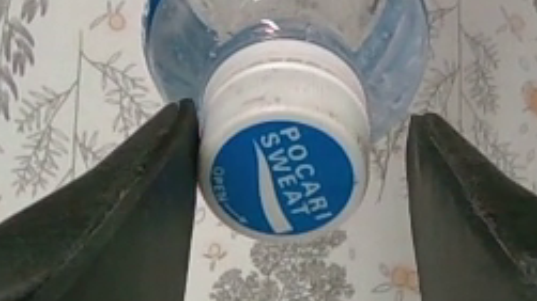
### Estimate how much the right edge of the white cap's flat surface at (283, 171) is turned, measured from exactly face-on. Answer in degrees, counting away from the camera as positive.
-4

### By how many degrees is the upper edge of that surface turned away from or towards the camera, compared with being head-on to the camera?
Towards by 36°

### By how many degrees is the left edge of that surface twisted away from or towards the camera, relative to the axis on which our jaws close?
Away by 1°

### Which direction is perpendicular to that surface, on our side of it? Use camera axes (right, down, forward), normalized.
(-0.07, 0.57, -0.82)

